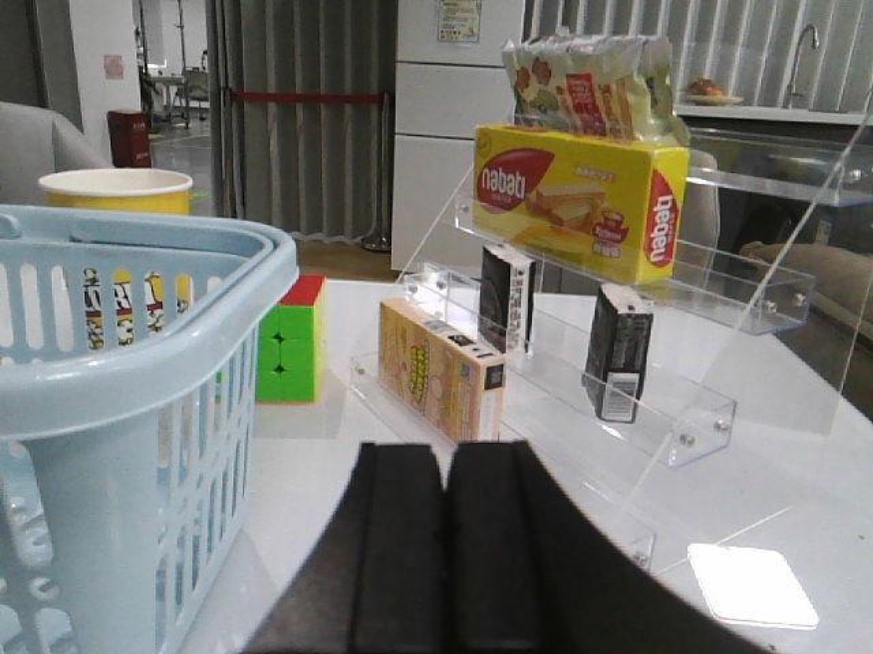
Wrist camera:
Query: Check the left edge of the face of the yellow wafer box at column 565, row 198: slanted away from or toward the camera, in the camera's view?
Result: Away.
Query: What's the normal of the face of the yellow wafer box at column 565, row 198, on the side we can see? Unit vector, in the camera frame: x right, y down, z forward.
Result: [-0.83, 0.18, -0.52]
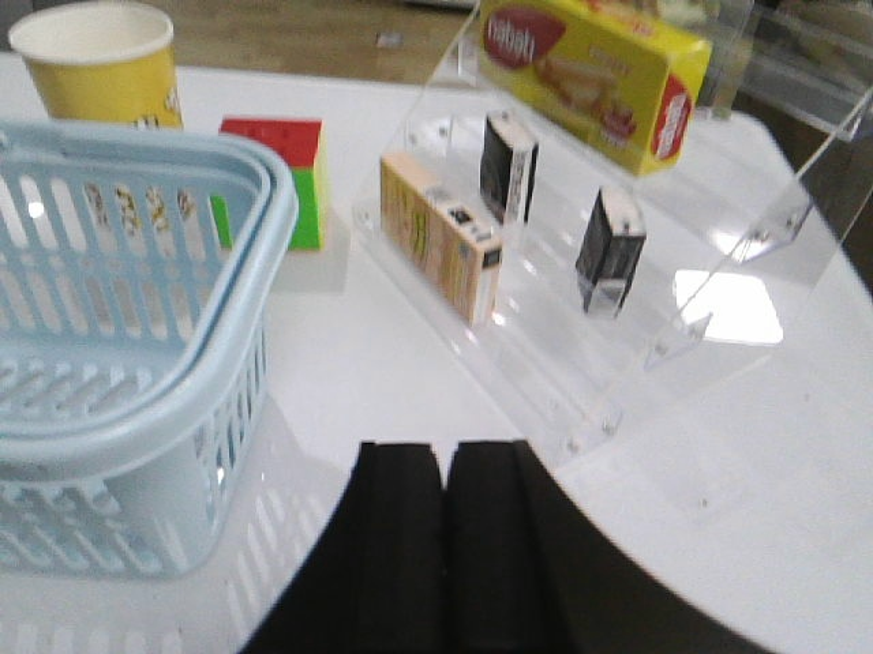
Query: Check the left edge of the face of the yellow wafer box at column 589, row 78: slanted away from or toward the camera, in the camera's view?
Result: Away.
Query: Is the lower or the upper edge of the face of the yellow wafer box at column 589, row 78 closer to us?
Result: Upper.
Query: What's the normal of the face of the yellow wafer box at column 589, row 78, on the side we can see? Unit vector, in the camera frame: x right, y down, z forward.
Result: [-0.84, 0.37, -0.40]
